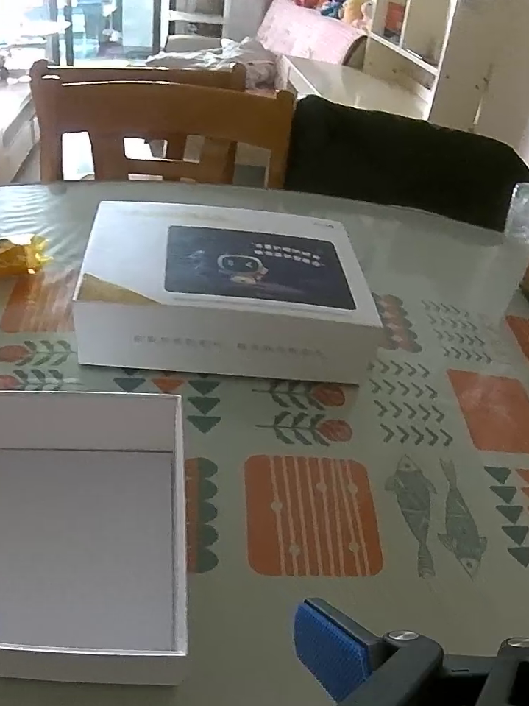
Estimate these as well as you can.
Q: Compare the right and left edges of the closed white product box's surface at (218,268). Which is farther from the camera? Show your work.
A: Normal (right, down, forward): x=0.18, y=-0.73, z=-0.66
Result: right
